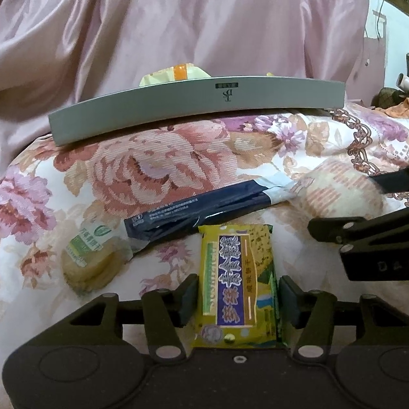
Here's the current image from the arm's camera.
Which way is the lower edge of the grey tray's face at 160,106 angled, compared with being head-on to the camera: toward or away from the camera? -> away
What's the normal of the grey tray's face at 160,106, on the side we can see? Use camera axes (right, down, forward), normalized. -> x=0.25, y=0.56, z=-0.79
